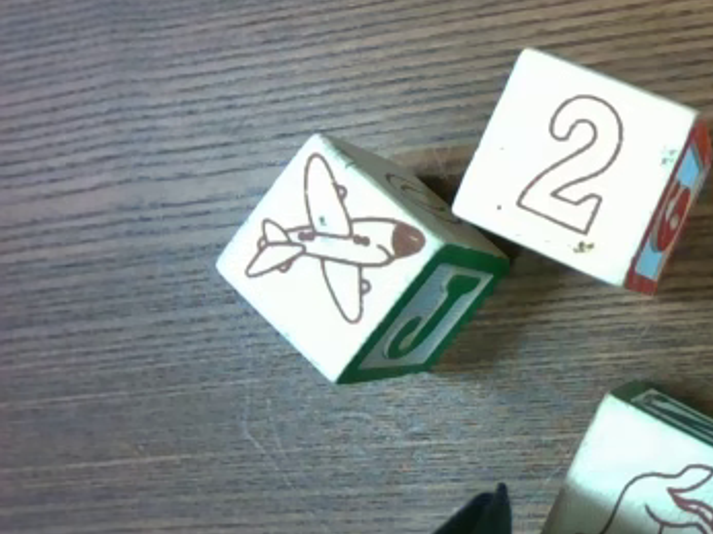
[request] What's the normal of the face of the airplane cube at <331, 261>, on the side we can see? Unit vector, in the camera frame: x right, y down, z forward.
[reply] [-0.55, -0.10, -0.83]
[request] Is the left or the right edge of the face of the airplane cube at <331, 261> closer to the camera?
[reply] the right edge
